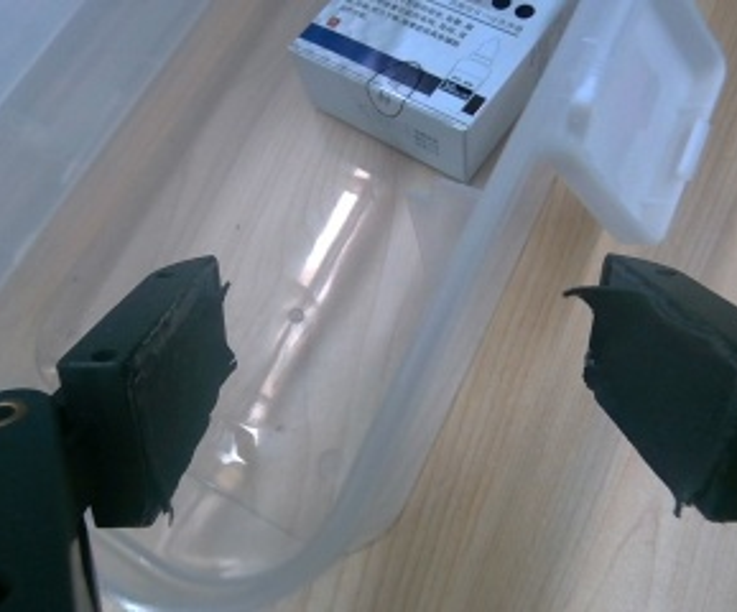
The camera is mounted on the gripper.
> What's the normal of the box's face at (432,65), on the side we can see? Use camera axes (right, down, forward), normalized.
(-0.19, -0.32, -0.93)
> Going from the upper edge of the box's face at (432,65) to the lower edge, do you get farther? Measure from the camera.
no
